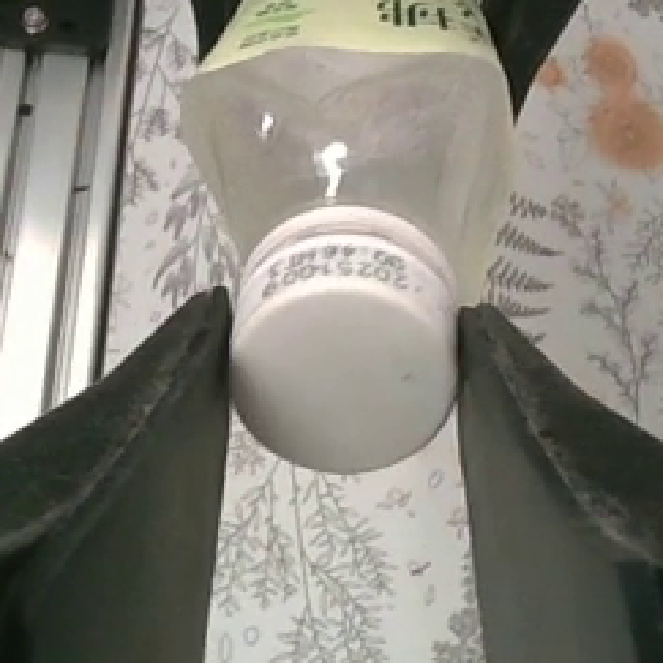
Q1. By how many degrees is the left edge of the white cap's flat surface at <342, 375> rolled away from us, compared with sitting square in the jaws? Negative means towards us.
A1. 2

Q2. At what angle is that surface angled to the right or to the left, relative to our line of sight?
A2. to the left by 3°

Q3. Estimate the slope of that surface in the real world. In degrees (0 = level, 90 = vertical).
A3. 49°

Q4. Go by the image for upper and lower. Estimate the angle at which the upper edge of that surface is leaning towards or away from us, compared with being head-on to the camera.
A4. towards us by 32°

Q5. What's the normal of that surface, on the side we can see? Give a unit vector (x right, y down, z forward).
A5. (-0.06, 0.49, -0.87)

